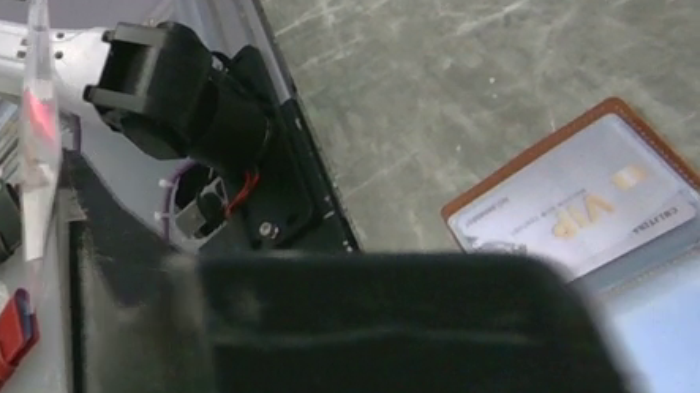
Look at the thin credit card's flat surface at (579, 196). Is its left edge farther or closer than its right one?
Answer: Farther
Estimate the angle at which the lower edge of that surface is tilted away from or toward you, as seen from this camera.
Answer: Toward me by 19 degrees
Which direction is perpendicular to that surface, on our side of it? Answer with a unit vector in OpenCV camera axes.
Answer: (-0.60, -0.30, -0.74)
